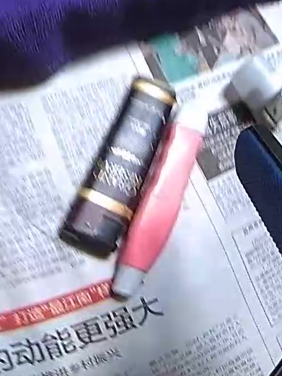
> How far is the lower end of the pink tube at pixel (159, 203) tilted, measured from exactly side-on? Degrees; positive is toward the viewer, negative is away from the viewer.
17
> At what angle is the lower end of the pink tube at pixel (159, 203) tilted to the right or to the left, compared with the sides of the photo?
21 degrees to the left.
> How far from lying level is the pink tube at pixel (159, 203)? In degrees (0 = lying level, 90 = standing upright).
1 degree.
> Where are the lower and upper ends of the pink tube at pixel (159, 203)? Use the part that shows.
(118, 298) and (193, 104)
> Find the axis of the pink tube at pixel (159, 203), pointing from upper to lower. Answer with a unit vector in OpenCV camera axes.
[-0.34, 0.89, -0.29]
